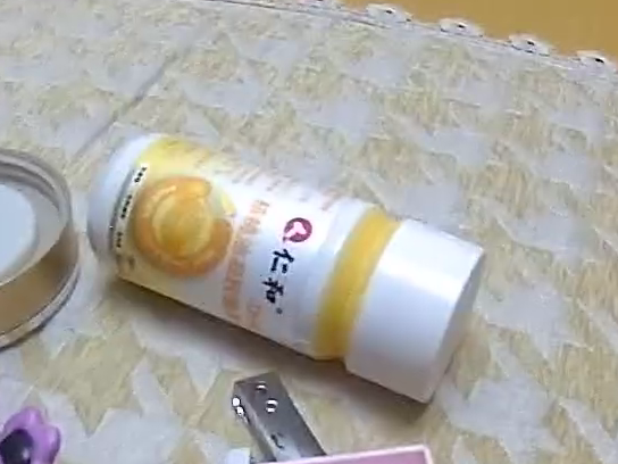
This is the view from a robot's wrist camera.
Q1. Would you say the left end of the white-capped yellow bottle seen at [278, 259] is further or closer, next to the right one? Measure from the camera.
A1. further

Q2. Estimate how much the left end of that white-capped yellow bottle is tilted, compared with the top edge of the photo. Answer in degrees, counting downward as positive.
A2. -21

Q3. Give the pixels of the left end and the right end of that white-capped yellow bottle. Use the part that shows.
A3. [91, 192] and [462, 334]

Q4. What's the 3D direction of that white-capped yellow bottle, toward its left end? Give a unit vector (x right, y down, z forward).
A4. [-0.90, -0.33, 0.28]

